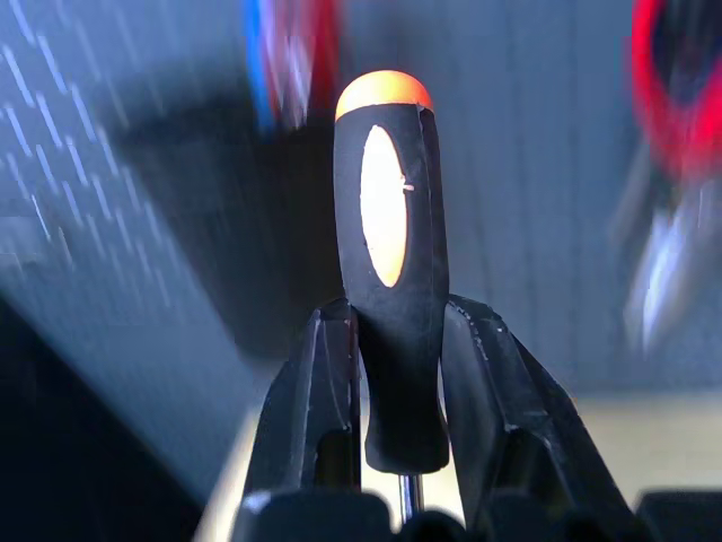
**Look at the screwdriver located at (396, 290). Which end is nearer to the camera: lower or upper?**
The upper end

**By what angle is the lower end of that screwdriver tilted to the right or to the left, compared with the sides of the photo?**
To the right by 5 degrees

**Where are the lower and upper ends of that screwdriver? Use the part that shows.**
(414, 519) and (378, 71)

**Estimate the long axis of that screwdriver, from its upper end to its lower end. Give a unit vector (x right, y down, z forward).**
(0.09, 0.98, 0.16)

